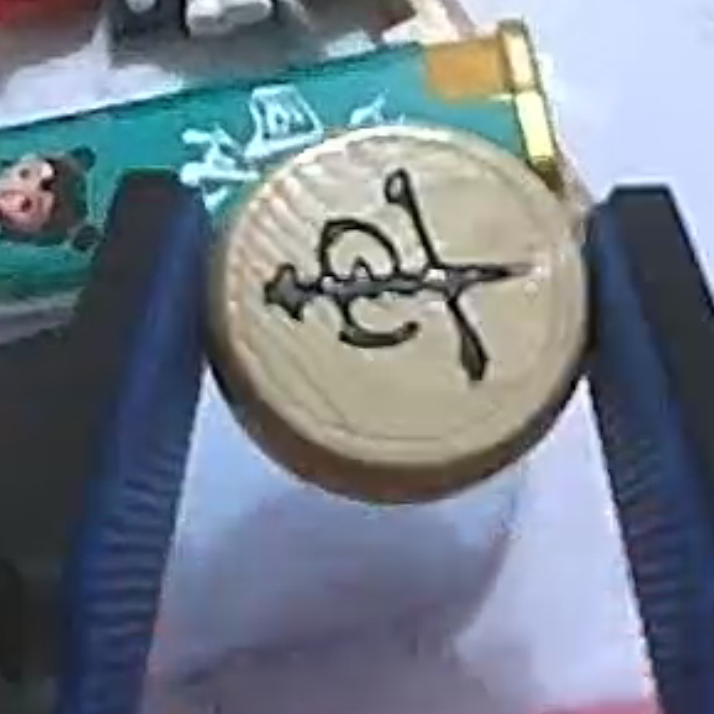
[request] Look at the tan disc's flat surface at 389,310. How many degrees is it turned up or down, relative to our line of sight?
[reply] 17° up
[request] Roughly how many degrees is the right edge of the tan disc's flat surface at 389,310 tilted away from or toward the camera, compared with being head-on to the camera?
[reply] 4° away from the camera
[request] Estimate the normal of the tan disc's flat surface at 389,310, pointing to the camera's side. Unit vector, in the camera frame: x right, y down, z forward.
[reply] x=0.04, y=-0.27, z=-0.96
